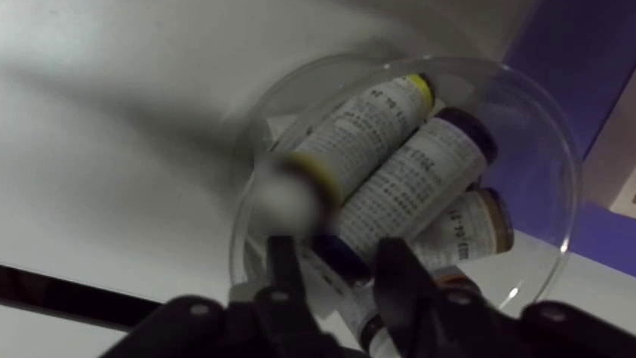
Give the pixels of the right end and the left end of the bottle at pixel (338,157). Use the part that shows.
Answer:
(425,77) and (257,231)
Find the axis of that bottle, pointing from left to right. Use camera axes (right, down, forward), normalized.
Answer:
[0.68, -0.62, 0.38]
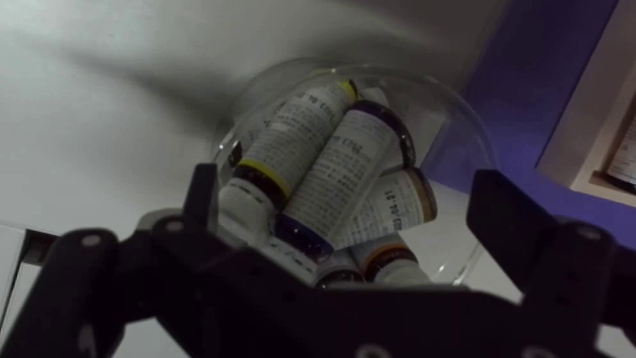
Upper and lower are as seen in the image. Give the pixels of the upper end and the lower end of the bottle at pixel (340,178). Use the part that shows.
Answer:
(386,107) and (294,248)
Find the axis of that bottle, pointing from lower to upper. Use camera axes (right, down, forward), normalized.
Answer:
[0.54, -0.81, 0.24]
